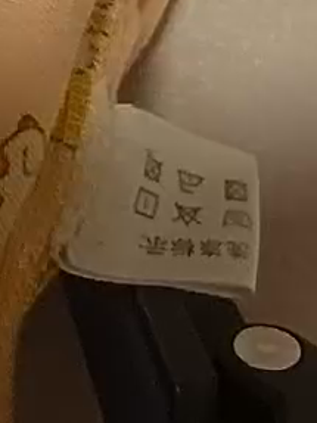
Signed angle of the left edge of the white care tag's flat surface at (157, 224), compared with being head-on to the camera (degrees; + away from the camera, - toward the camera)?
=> -38
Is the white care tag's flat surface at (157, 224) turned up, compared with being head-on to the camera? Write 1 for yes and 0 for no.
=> 1
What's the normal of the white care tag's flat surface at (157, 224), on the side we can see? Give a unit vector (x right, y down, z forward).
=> [0.57, -0.38, -0.73]
